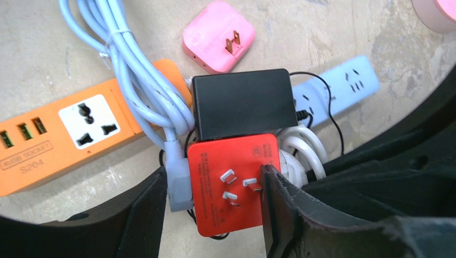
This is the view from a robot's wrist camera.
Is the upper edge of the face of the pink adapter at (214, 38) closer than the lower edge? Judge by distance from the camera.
Nope

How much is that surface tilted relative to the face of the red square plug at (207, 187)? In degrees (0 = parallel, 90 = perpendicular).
5°

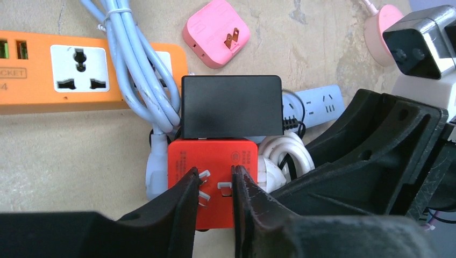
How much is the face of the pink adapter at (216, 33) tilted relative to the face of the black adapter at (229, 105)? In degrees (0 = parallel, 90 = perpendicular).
19°

